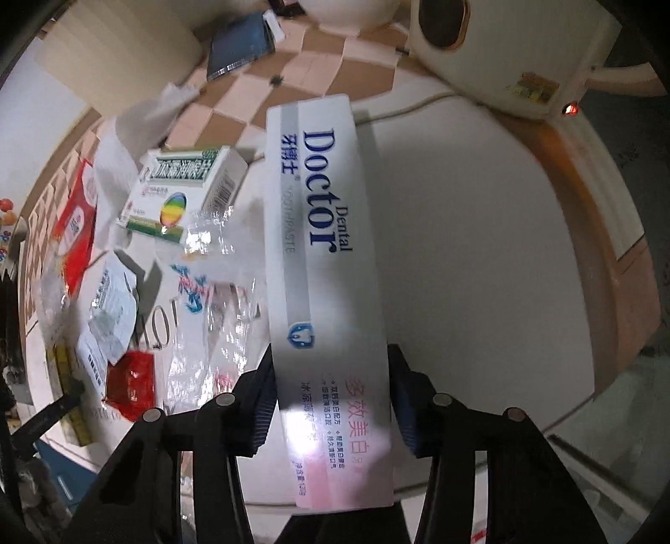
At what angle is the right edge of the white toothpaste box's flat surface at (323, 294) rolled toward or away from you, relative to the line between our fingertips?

2° toward

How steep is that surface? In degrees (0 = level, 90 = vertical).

8°

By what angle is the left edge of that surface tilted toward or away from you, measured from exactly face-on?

5° away

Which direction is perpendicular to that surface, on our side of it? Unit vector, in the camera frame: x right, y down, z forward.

(-0.05, -0.19, -0.98)

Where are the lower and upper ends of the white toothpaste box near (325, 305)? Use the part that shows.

(347, 511) and (309, 97)

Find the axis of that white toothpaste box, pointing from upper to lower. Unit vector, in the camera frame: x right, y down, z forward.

(0.09, 0.98, -0.20)

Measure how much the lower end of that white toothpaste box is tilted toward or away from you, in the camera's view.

9° toward

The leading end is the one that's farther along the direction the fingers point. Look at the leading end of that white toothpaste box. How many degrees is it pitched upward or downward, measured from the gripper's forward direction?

65° up

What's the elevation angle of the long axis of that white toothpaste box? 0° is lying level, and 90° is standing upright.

2°

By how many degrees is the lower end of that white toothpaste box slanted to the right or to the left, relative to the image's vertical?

5° right

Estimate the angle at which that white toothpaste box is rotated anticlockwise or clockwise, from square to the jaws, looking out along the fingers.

6° anticlockwise

